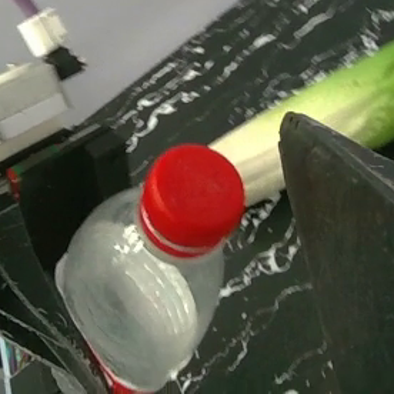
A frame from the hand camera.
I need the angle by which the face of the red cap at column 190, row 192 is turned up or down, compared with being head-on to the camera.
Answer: up by 8 degrees
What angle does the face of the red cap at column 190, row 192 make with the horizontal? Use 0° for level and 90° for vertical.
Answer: 46 degrees
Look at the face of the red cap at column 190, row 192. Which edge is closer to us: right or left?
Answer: left
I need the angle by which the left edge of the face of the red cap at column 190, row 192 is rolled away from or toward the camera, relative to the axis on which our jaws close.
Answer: toward by 4 degrees
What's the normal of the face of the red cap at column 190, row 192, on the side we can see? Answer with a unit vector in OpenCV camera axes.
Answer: x=0.19, y=-0.12, z=-0.97
